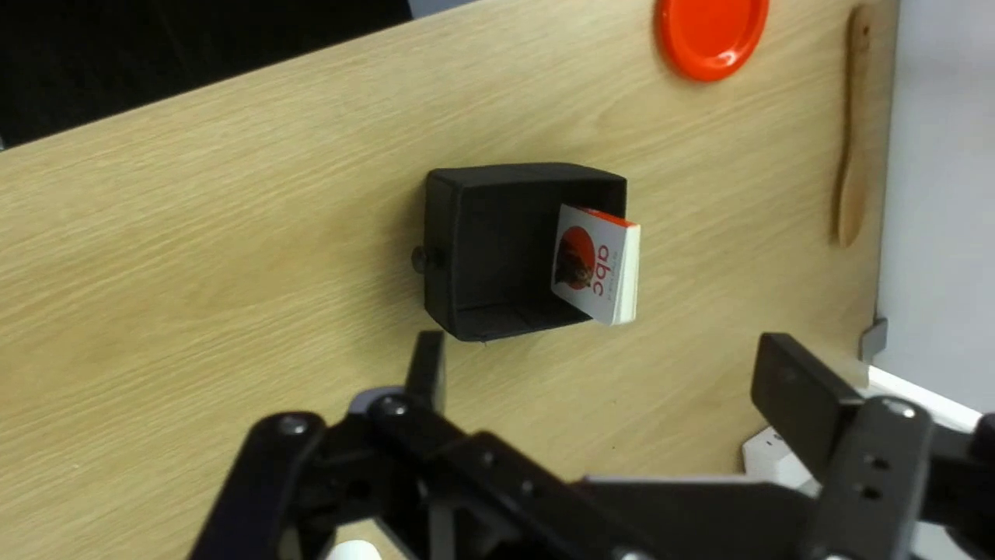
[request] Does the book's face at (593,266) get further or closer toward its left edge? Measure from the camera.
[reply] Further
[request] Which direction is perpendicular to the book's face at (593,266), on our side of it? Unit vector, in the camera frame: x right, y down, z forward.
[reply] [-0.90, 0.09, -0.43]
